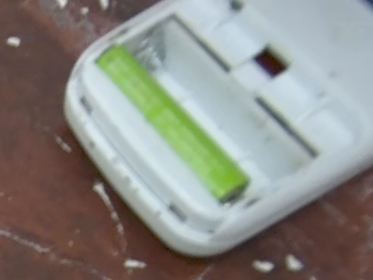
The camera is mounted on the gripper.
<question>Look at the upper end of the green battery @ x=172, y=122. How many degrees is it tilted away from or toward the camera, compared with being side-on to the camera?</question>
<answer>away from the camera by 19 degrees</answer>
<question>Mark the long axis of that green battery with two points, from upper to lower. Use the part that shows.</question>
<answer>x=105, y=48 and x=239, y=196</answer>
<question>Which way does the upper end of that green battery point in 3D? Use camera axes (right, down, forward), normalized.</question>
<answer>(-0.65, -0.71, 0.28)</answer>
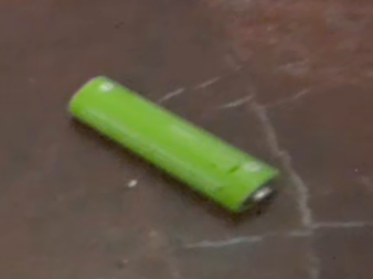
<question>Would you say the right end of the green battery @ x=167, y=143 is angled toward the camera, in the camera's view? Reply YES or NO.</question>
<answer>YES</answer>
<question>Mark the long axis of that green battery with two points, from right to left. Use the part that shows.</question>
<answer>x=269, y=199 and x=76, y=92</answer>
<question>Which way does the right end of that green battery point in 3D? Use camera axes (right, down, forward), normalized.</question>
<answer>(0.75, 0.59, -0.30)</answer>
